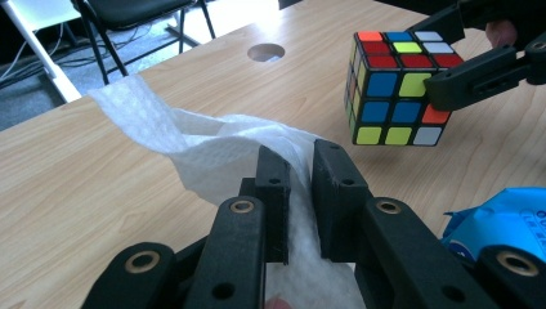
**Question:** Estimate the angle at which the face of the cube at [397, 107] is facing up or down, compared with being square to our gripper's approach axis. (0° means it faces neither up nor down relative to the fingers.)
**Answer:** 27 deg down

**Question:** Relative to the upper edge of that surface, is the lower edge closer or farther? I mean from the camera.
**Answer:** Farther

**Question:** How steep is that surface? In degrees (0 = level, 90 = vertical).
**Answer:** 86 deg

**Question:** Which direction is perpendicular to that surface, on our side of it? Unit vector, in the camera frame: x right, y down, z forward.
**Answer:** [-0.09, 0.69, -0.71]

